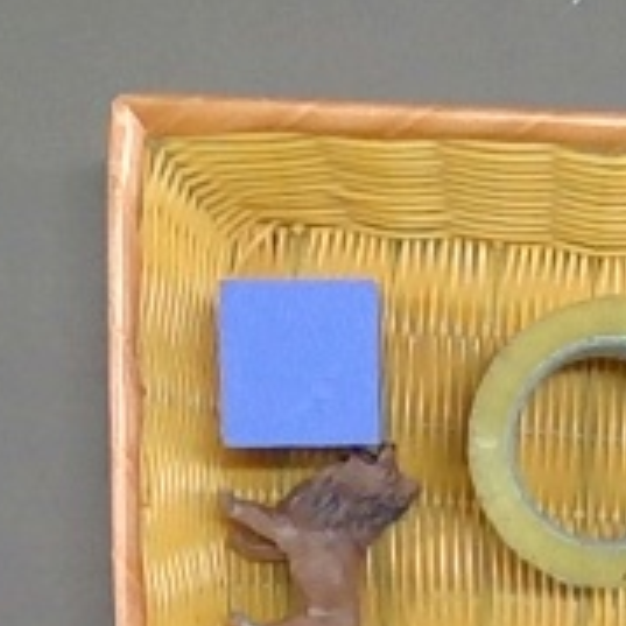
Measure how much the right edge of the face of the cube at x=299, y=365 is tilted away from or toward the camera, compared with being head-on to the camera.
8° toward
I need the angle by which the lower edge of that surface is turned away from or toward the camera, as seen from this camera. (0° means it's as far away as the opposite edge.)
6° toward
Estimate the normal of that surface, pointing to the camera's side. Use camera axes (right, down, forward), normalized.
x=-0.13, y=-0.14, z=-0.98
